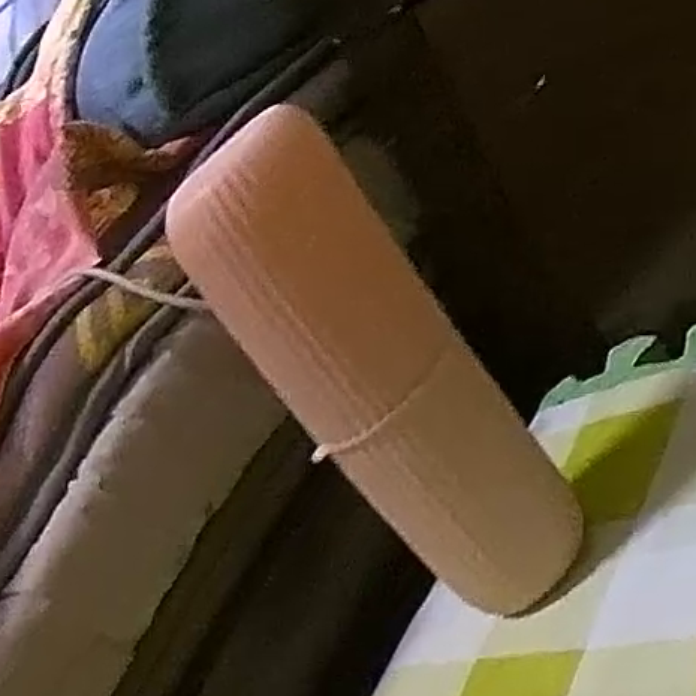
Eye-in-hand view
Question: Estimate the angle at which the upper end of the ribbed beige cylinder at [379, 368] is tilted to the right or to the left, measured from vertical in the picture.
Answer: 35 degrees left

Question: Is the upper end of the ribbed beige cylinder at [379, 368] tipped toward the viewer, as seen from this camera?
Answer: yep

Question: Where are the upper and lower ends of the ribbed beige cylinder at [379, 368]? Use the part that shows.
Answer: [233, 135] and [547, 592]

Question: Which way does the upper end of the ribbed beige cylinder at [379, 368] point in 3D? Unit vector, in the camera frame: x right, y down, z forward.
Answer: [-0.59, -0.75, -0.29]

